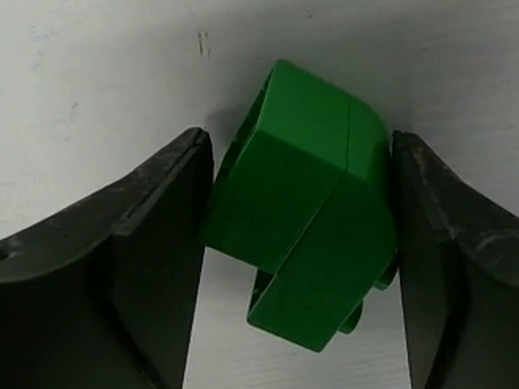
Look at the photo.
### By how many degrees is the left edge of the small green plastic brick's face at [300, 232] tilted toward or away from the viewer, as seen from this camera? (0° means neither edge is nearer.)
away from the viewer by 6°

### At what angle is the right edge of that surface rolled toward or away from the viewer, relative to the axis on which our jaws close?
toward the viewer by 3°

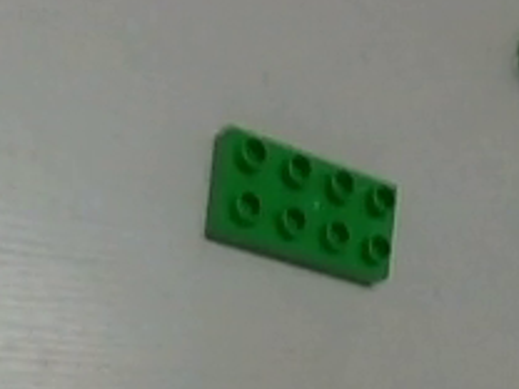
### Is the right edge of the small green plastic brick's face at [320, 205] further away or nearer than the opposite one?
further away

